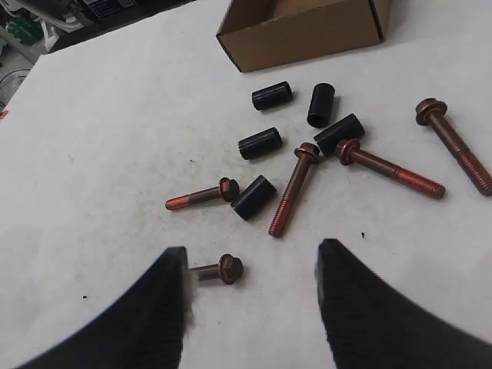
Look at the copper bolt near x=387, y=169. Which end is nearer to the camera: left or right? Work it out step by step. Ends: left x=337, y=146; right x=444, y=194
Axis, right to left (right, down, forward): x=-0.61, y=-0.42, z=0.68
Result: The right end
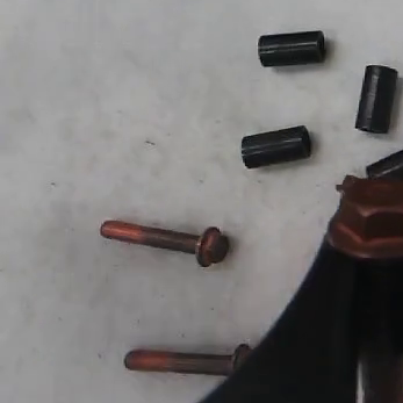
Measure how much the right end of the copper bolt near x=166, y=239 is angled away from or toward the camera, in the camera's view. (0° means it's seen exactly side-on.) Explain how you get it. Ends: right x=228, y=250; left x=100, y=228
Axis, left to right (right, down, forward): x=0.85, y=0.16, z=-0.49
Result: Toward the camera by 32°
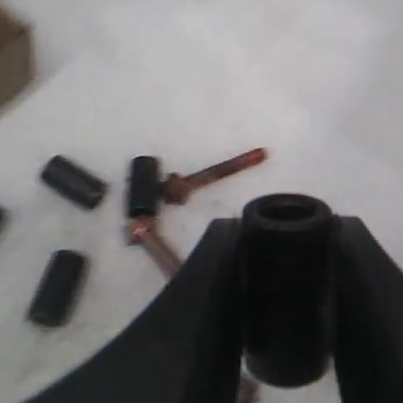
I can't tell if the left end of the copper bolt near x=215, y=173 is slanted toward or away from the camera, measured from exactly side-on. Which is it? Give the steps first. Ends: left x=162, y=194; right x=267, y=153
Axis, right to left (right, down, forward): x=-0.82, y=0.34, z=-0.46
Result: Toward the camera
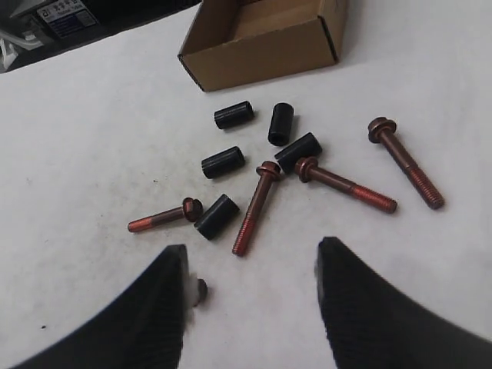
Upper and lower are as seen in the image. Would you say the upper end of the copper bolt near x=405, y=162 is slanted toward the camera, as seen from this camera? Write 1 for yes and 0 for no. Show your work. Ends: upper x=374, y=119; lower x=439, y=207
Axis, lower to upper (right, down, forward): x=-0.25, y=-0.74, z=0.62
Result: 0
